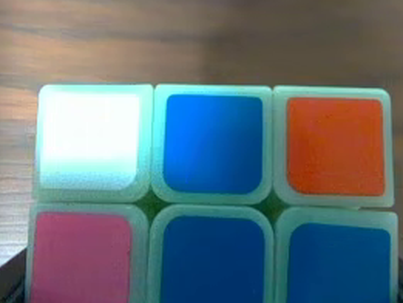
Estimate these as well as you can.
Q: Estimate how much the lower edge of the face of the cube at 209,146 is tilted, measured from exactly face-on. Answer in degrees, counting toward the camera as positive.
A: 8
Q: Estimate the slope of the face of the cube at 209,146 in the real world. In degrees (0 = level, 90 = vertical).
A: 7°
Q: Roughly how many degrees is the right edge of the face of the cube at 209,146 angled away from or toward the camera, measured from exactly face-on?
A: 0°
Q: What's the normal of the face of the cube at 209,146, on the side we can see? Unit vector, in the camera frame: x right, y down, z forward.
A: [-0.01, -0.12, -0.99]
